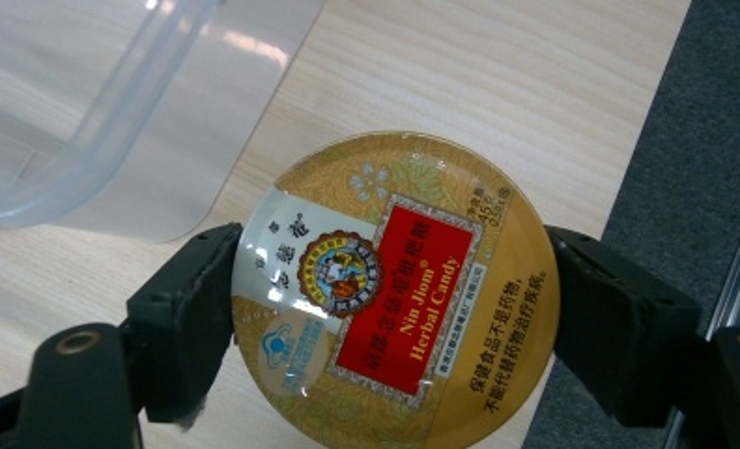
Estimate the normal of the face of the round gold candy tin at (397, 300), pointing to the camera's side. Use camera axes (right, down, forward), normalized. x=0.00, y=-0.03, z=-1.00
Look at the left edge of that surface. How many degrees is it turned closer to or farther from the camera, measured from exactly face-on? closer by 4°
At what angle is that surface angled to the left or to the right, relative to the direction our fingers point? left by 3°
